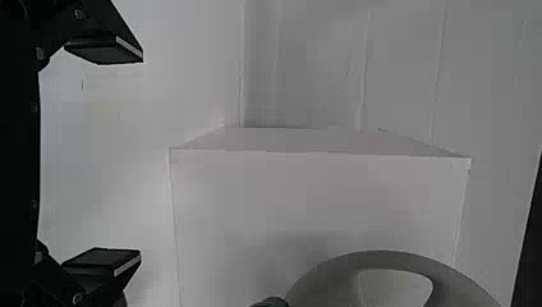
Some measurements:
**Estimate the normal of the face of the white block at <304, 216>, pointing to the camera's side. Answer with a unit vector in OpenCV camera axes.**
[-0.07, 0.19, -0.98]

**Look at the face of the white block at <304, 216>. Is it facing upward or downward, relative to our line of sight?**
Down

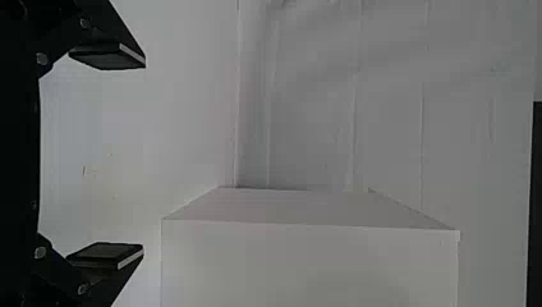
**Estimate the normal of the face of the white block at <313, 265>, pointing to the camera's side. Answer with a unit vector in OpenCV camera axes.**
[-0.04, 0.01, -1.00]

